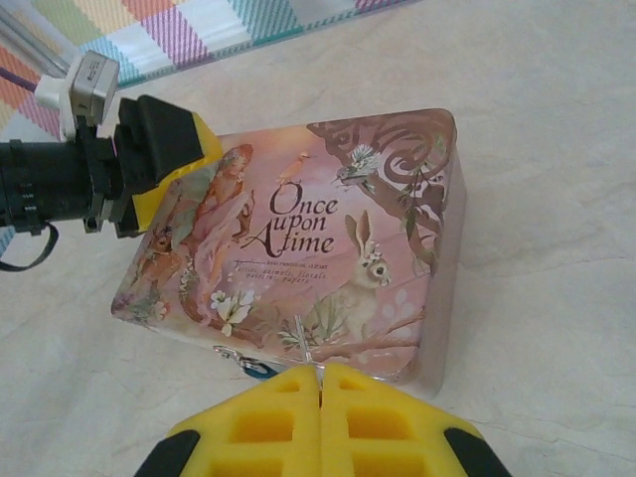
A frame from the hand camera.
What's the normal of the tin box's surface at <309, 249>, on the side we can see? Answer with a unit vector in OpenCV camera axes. (-0.42, -0.46, -0.79)
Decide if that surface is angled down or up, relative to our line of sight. up
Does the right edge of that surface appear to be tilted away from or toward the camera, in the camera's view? toward the camera
